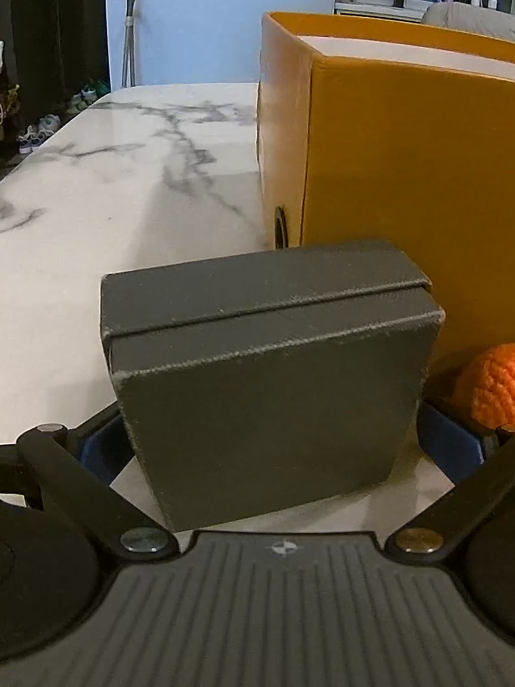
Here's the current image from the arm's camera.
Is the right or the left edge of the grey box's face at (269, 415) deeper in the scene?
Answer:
the right edge
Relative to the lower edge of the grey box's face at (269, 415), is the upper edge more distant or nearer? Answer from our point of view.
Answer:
nearer
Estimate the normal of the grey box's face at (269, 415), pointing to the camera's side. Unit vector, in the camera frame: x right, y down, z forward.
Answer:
(0.22, 0.65, -0.72)
